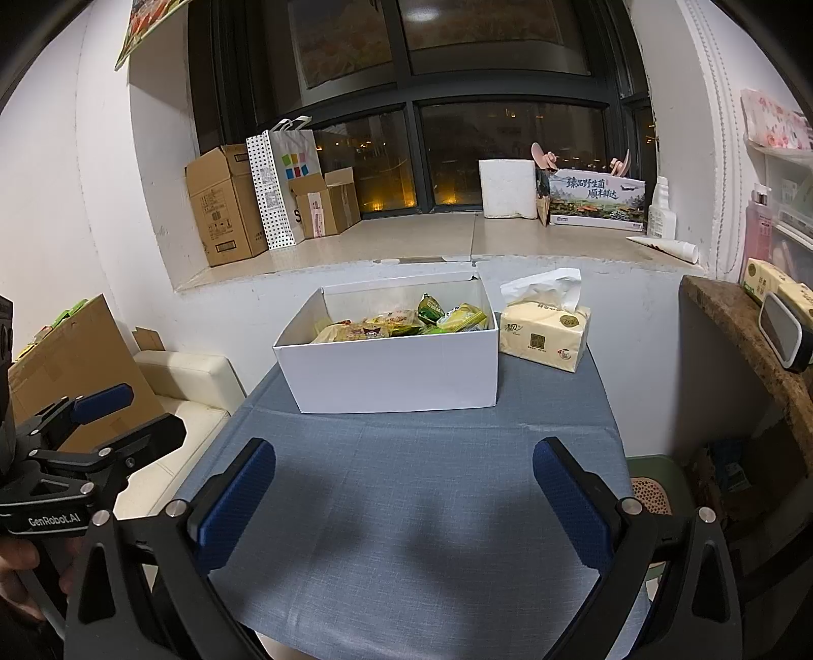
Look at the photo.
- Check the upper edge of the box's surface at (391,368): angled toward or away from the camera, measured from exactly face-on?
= Toward the camera
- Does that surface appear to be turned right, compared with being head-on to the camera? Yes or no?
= No
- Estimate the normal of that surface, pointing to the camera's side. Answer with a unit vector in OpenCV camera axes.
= [-0.08, 0.50, -0.86]
